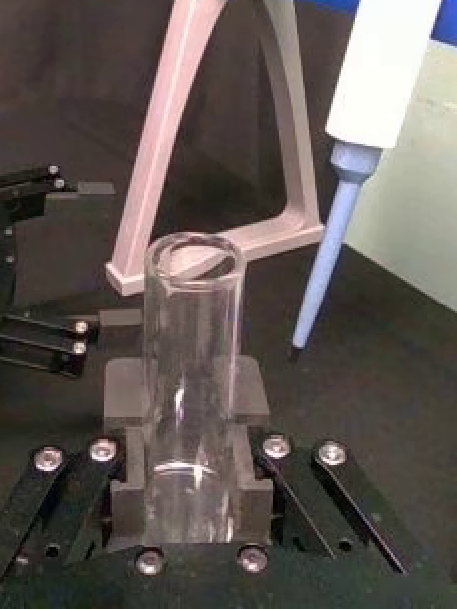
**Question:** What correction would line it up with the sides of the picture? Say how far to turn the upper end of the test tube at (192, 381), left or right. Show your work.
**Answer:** Ends: upper (196, 232); lower (188, 546)
Result: Turn it 1° left.

